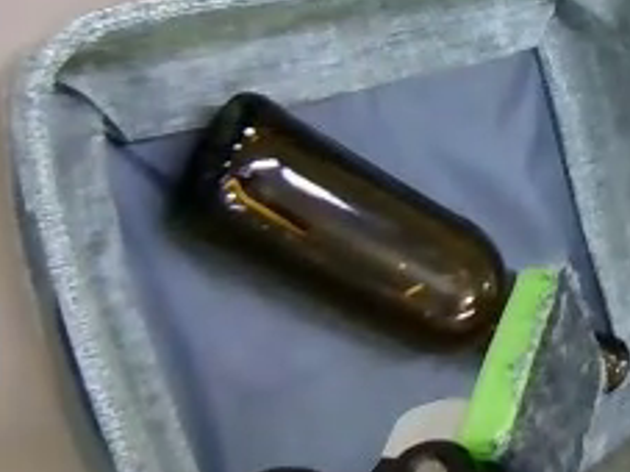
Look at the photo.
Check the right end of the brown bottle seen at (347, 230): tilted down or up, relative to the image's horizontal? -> Down
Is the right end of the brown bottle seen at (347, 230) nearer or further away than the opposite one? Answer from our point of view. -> Further away
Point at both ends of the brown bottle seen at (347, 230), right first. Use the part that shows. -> (501, 311) and (198, 141)
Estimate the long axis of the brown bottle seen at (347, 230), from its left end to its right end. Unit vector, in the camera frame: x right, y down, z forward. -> (0.83, 0.44, 0.35)
